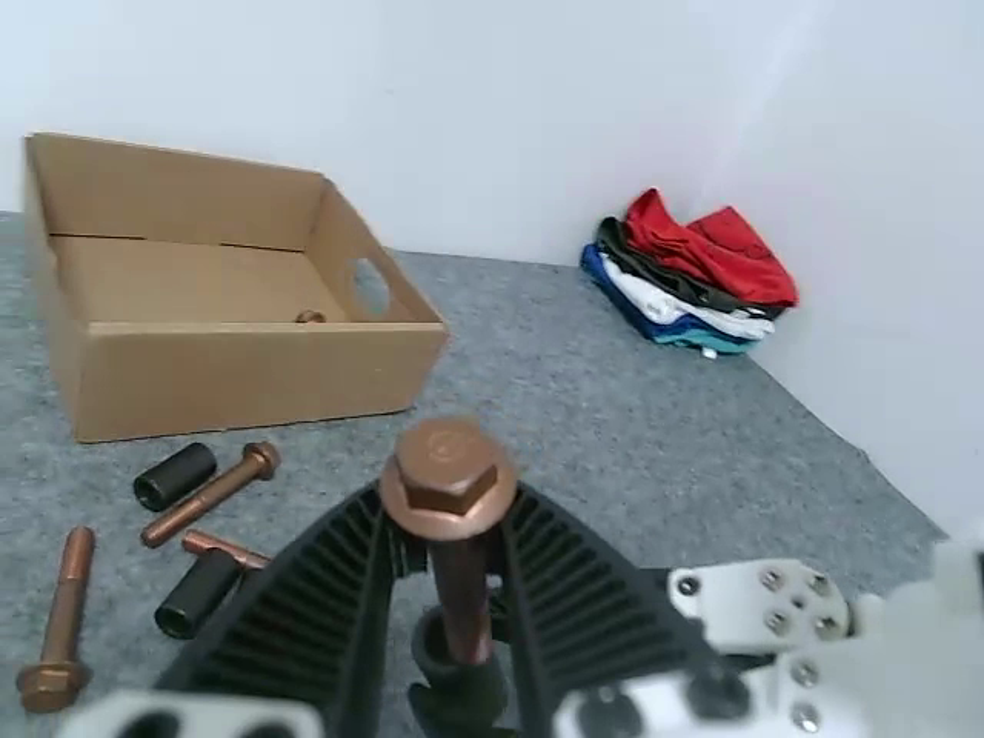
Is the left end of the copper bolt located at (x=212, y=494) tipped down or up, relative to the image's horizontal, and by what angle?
35° down.
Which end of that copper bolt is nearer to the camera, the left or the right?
Left.
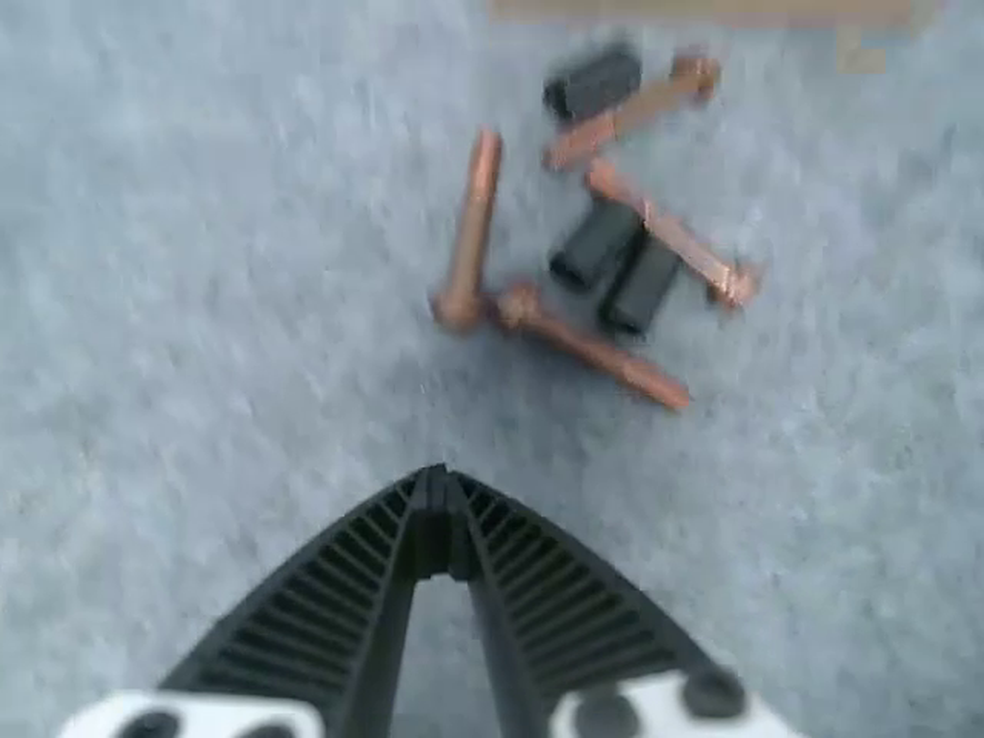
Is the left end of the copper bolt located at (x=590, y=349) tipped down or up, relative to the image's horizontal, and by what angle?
28° up.
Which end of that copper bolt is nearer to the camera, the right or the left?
Left.
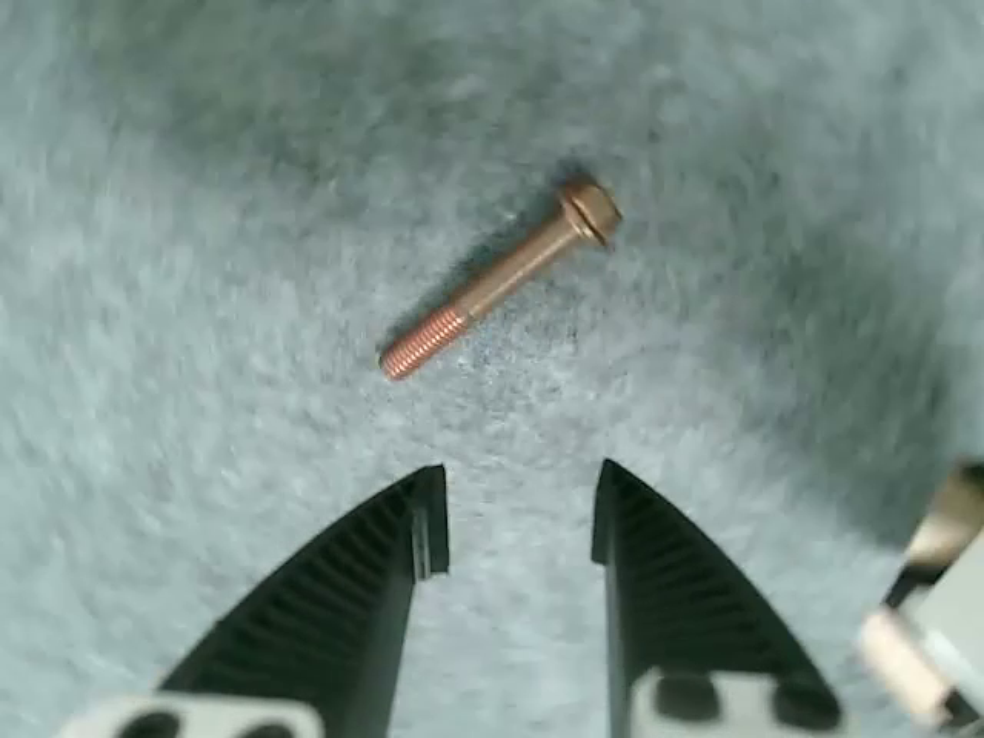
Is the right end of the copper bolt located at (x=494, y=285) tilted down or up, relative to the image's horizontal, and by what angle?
39° up.
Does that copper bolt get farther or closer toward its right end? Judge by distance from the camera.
Closer.
